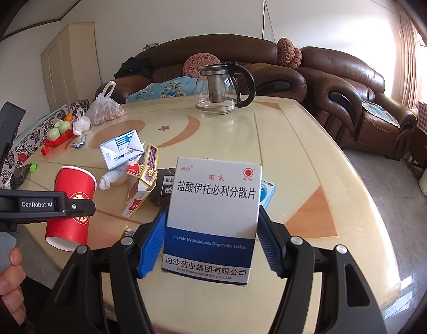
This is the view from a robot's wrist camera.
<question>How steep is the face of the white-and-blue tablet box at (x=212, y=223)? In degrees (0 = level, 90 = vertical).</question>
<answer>35 degrees</answer>
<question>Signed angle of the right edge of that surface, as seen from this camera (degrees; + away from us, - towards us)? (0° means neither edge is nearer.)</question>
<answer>-6</answer>
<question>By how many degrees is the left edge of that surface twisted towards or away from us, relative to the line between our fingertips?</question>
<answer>6 degrees away</answer>
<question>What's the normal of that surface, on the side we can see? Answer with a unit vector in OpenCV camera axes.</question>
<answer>x=-0.09, y=-0.30, z=-0.95</answer>
